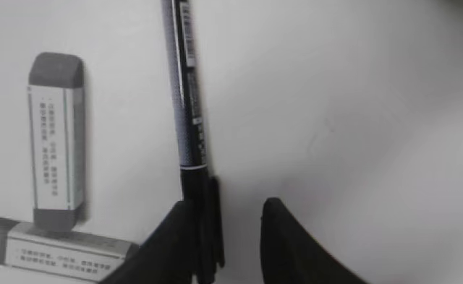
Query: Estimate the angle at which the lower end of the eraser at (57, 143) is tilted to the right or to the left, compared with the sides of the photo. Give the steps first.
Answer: Ends: lower (59, 231); upper (54, 53)
Result: Right by 2 degrees.
